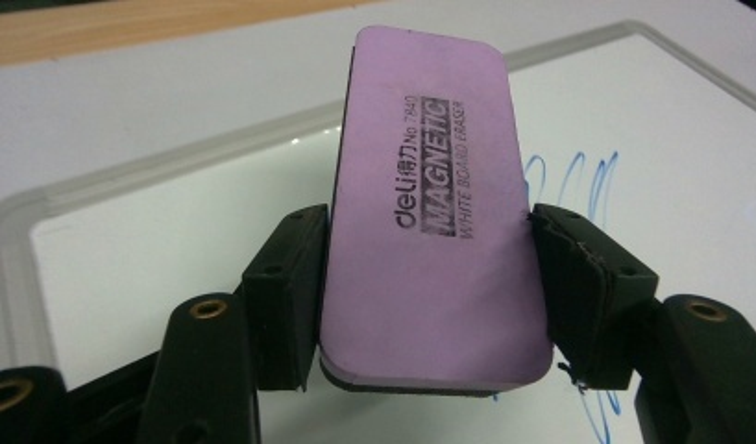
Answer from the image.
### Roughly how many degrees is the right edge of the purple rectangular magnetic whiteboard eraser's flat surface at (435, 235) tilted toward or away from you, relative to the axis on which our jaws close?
away by 8 deg

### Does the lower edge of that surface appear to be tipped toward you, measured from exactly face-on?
yes

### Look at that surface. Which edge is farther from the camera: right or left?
right

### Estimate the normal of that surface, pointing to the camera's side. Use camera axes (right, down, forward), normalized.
x=0.12, y=-0.47, z=-0.88

